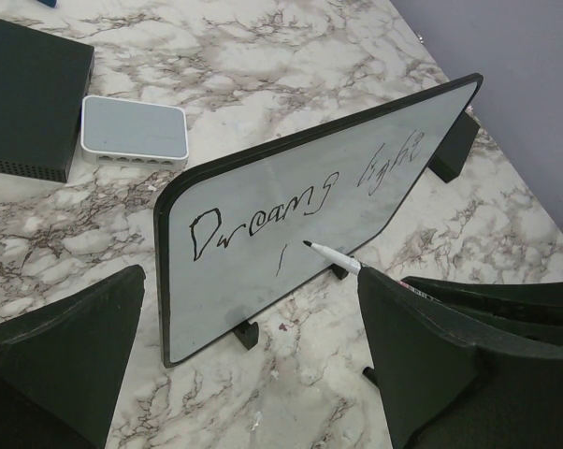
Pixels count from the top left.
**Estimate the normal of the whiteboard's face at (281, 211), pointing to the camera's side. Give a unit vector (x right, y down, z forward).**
x=0.64, y=0.66, z=-0.40

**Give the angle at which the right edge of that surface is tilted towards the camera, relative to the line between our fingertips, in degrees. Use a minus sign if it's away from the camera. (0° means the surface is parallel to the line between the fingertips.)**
-38

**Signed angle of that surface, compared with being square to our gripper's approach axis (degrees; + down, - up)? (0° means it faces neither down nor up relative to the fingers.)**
8

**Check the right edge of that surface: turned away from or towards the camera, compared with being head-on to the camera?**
Away from the camera.

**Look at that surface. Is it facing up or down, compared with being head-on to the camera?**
Down.

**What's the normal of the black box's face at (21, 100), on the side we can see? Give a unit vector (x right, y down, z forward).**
x=0.43, y=-0.39, z=-0.81

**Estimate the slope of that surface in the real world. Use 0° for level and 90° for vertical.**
1°.

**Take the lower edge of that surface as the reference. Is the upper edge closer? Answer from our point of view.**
Nope.

